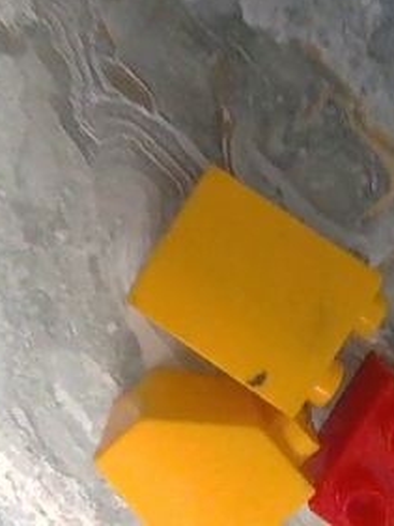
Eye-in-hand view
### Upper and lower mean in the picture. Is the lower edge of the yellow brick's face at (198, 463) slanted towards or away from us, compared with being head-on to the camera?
away

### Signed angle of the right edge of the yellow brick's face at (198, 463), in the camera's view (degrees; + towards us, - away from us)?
1

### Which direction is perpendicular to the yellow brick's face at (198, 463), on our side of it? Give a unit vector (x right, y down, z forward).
[-0.02, 0.17, -0.99]

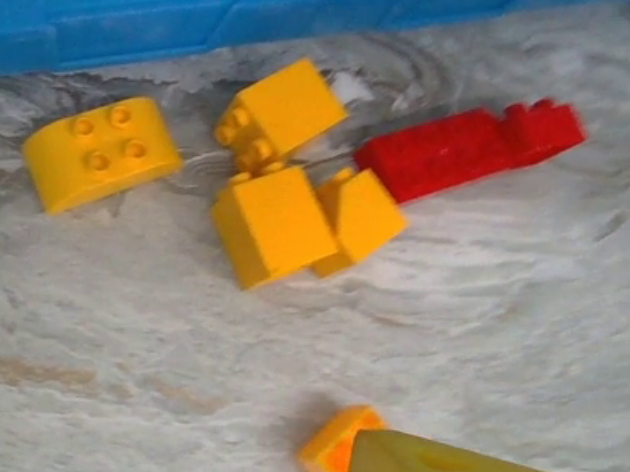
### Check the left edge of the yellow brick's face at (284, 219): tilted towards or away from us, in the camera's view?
towards

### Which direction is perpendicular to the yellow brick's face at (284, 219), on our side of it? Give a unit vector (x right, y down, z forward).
[0.39, -0.27, -0.88]

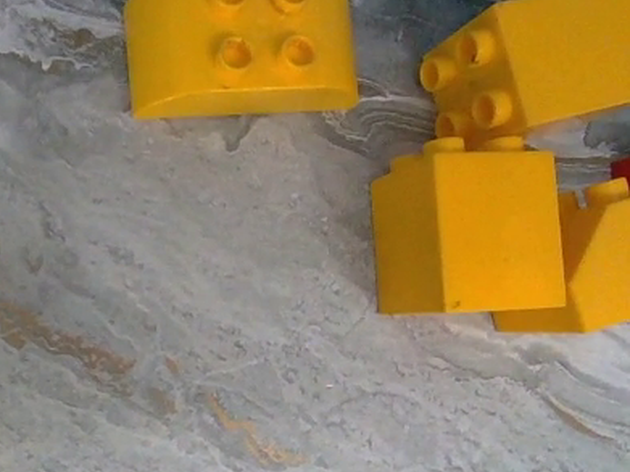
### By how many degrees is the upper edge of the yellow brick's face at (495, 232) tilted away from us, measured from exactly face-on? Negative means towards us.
10

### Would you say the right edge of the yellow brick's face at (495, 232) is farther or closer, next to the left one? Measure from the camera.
farther

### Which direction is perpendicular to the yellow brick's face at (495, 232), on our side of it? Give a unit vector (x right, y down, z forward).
[0.35, -0.15, -0.93]

